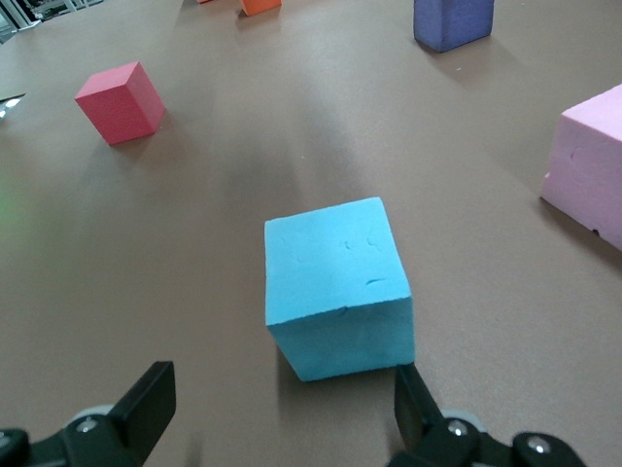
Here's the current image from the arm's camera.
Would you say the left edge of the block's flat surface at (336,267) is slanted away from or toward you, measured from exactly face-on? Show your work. Normal (right, down, forward): (-0.22, -0.66, -0.72)
Result: Away.
